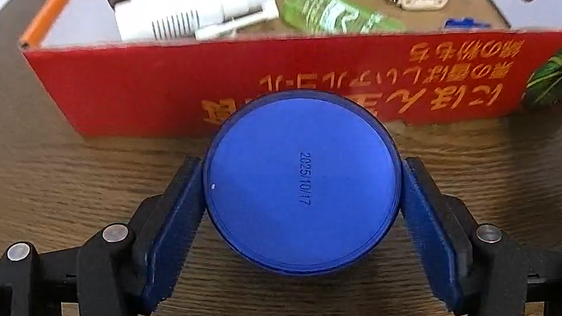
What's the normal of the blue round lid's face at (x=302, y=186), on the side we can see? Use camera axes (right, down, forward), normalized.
[-0.04, -0.41, -0.91]

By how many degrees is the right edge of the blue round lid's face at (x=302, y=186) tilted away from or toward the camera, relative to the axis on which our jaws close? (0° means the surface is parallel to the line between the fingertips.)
Toward the camera by 1°

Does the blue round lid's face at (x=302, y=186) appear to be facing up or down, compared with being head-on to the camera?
Up

